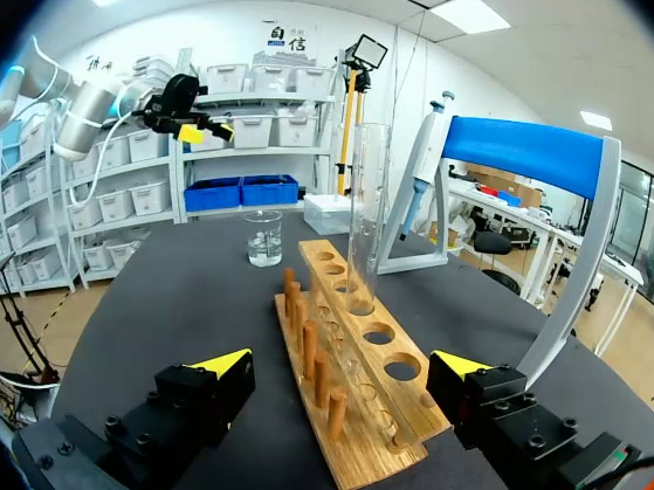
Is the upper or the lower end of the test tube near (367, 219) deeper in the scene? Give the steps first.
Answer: Ends: lower (356, 315); upper (375, 123)
Axis, upper to lower (right, down, forward): [-0.04, 0.93, 0.38]
Result: The lower end
